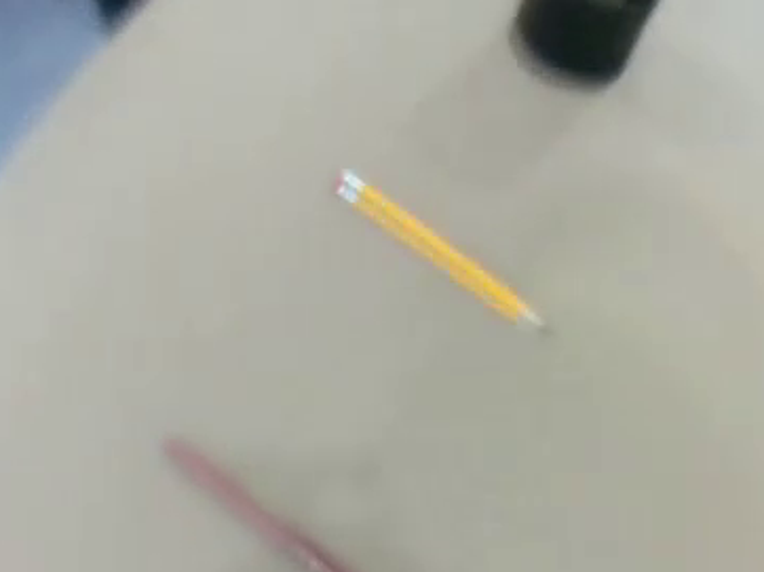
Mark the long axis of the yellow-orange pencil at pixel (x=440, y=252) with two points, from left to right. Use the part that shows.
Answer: (x=338, y=179) and (x=540, y=330)
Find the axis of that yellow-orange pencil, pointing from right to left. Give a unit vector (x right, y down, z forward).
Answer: [-0.78, -0.60, 0.17]
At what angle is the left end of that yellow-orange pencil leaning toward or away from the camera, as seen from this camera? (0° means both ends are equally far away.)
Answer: away from the camera by 8 deg
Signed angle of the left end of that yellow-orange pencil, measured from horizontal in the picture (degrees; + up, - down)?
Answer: 37
